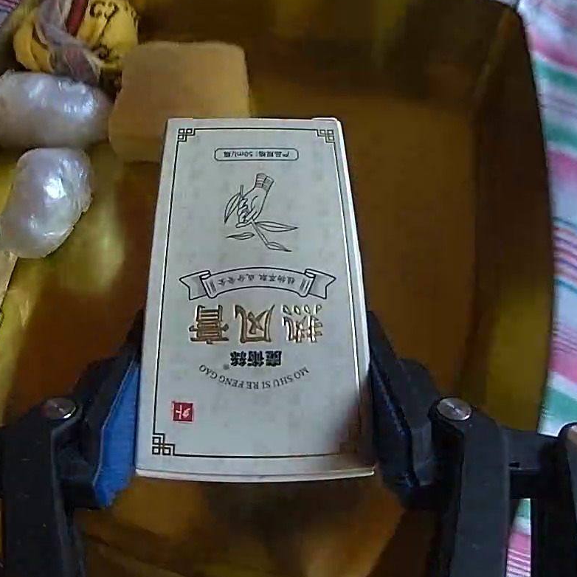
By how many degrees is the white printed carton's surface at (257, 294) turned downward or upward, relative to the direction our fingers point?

45° upward

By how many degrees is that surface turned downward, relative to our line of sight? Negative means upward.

-19

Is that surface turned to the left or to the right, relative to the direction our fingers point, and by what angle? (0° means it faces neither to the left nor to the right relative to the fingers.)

7° to the left

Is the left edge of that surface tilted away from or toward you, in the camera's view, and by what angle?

5° away from me

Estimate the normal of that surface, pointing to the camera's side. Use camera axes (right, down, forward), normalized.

x=-0.02, y=-0.33, z=-0.94

